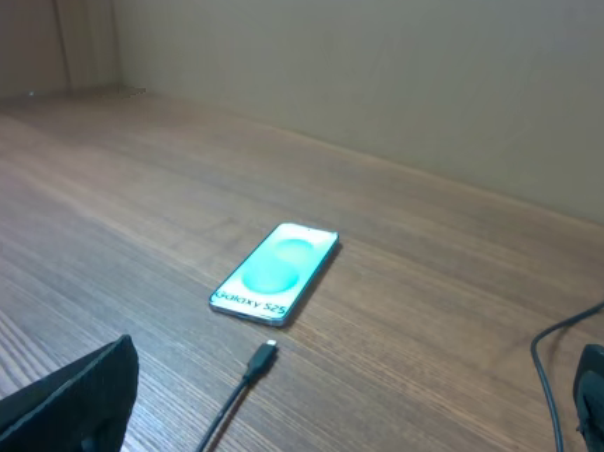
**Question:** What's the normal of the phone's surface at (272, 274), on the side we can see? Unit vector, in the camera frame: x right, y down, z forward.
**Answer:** x=0.00, y=-0.87, z=-0.50

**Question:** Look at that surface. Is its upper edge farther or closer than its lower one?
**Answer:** farther

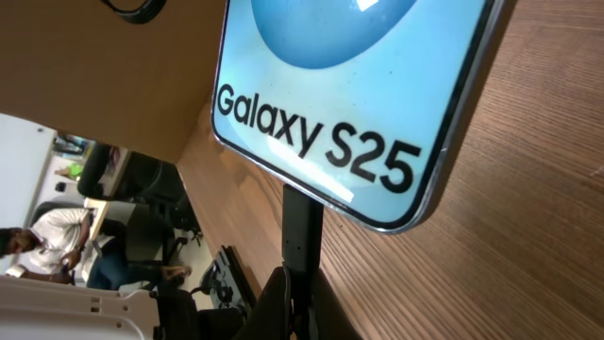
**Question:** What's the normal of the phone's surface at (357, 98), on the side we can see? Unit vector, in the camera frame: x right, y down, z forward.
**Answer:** x=-0.69, y=0.03, z=-0.73

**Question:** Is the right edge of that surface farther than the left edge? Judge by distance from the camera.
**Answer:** no

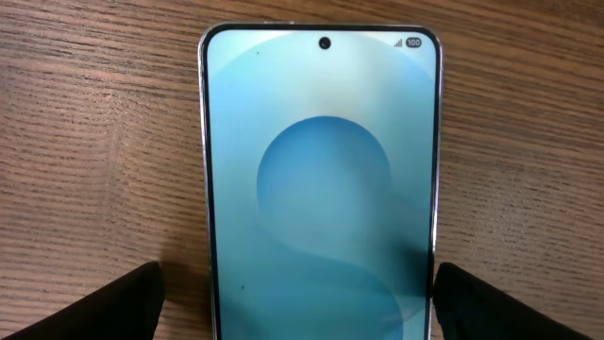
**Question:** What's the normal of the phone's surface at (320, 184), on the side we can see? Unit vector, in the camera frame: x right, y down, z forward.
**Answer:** x=0.07, y=0.12, z=-0.99

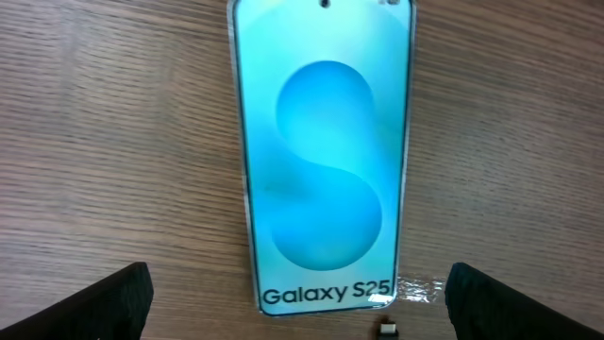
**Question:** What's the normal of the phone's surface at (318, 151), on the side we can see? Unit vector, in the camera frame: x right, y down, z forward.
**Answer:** x=0.09, y=0.29, z=-0.95

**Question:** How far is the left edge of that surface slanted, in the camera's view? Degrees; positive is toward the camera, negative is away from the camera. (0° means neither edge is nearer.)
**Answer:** 8

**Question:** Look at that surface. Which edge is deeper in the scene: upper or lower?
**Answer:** the lower edge

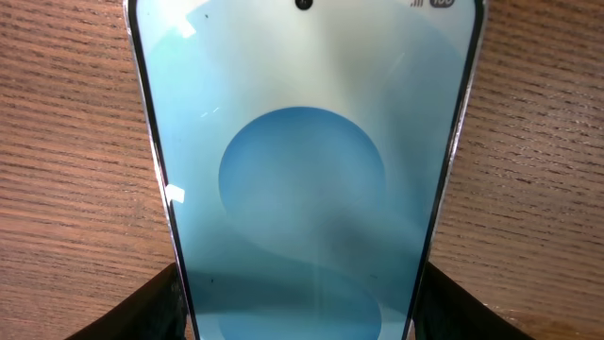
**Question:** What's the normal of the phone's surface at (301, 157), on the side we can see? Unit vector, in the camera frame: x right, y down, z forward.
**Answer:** x=0.04, y=0.39, z=-0.92

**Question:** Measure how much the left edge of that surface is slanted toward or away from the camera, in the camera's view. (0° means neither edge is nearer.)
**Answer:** toward the camera by 2°

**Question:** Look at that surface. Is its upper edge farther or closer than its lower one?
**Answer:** closer

